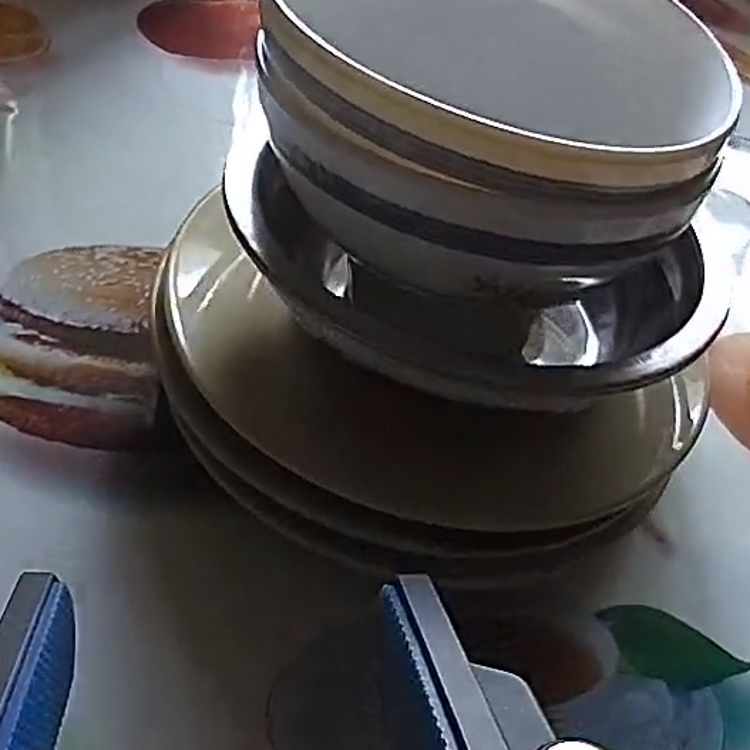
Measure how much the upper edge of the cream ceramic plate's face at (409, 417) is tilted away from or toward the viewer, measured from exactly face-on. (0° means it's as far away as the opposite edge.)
42 degrees away
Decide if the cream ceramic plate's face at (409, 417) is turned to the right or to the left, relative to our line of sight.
Right
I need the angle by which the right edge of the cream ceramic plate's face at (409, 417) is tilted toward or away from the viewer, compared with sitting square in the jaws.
2 degrees away
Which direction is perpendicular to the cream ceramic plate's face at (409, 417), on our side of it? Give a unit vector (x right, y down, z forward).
(0.17, -0.69, -0.70)
